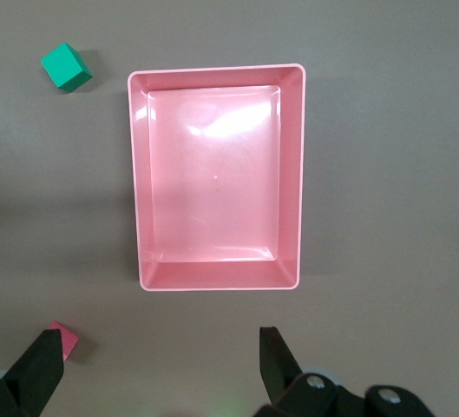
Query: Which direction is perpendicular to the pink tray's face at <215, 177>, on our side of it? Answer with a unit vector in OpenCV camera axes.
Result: (0.06, 0.20, -0.98)
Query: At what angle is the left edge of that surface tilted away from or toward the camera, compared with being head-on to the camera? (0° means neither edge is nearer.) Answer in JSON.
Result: {"direction": "toward", "degrees": 1}
